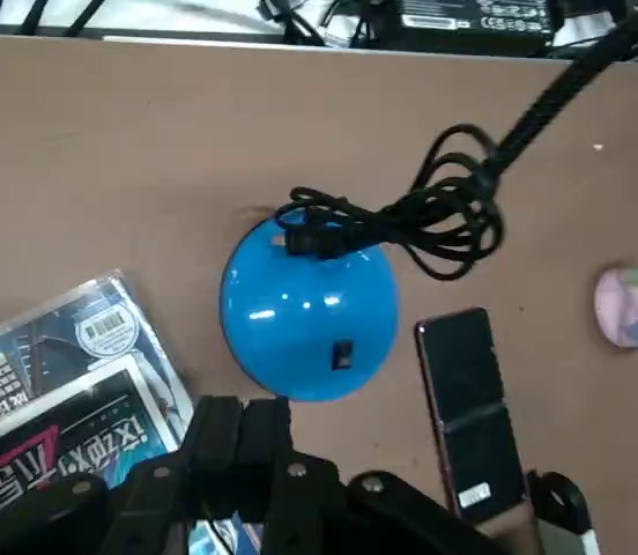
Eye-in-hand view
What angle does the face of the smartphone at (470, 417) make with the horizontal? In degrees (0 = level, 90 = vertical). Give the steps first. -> Normal (right, down, forward): [0.44, -0.12, -0.89]
Up: [0.46, -0.11, -0.88]
Result: 1 degree
